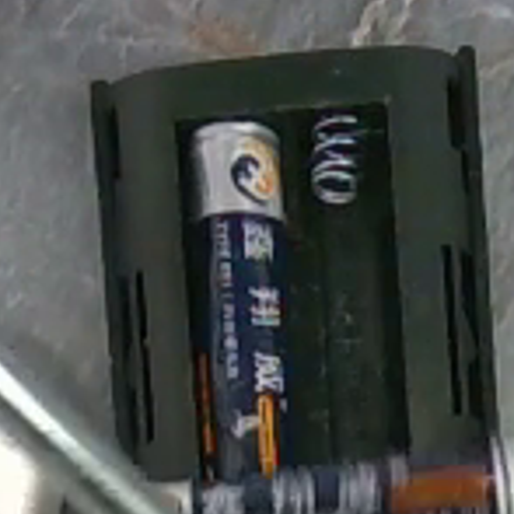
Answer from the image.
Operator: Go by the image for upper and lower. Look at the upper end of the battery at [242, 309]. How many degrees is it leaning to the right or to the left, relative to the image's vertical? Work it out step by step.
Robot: Ends: upper [242, 123]; lower [241, 481]
Result: 0 deg.
